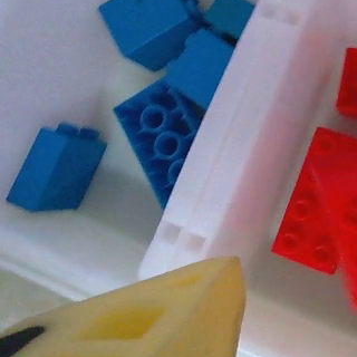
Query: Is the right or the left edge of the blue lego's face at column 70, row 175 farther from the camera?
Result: Right
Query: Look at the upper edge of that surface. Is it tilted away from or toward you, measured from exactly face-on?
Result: Toward
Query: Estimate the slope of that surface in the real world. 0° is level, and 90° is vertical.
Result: 90°
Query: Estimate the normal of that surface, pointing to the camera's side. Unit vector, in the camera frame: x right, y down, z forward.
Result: (0.83, 0.37, -0.43)
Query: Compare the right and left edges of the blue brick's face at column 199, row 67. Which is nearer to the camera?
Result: Right
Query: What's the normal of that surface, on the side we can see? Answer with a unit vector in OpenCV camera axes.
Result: (-0.44, -0.03, -0.90)
